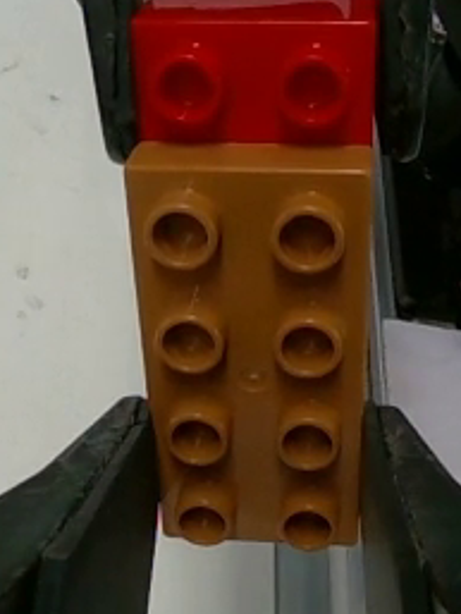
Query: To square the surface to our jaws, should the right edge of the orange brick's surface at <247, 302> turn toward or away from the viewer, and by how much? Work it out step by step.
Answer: Normal (right, down, forward): [-0.13, 0.49, -0.86]
Line between the fingertips: [1.00, 0.00, -0.08]
Result: Turn it 4° away from the viewer
